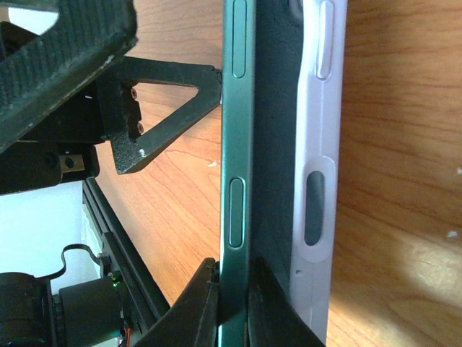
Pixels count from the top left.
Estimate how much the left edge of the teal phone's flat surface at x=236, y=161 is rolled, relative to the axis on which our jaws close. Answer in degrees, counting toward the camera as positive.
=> -4
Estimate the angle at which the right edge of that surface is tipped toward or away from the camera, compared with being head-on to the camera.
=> Toward the camera by 5°.
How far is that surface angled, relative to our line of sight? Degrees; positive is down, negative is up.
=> 1
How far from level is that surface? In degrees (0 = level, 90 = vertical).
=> 48°.
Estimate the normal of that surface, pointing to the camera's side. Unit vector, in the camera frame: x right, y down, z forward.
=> (-0.10, 0.06, -0.99)
